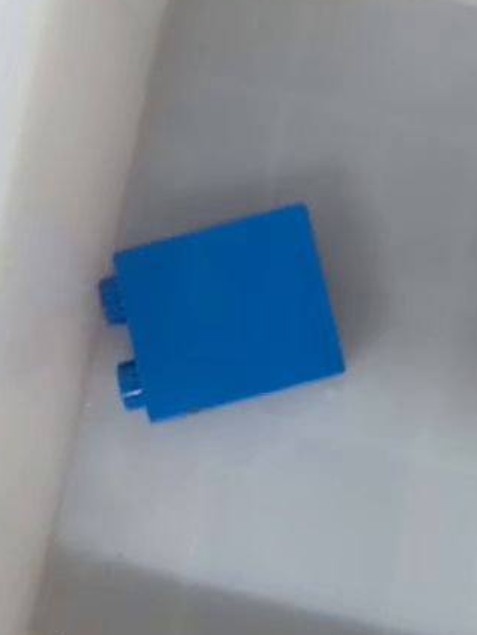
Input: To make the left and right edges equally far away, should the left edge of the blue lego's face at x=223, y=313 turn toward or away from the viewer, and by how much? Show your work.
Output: Normal (right, down, forward): [-0.04, -0.05, -1.00]
Result: turn it 3° toward the viewer
